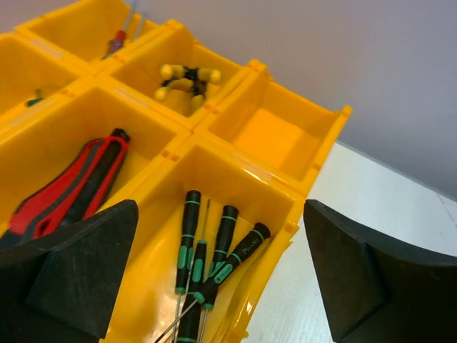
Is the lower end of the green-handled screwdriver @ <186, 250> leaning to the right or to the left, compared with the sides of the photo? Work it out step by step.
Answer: Ends: lower <176, 317>; upper <194, 190>
Result: left
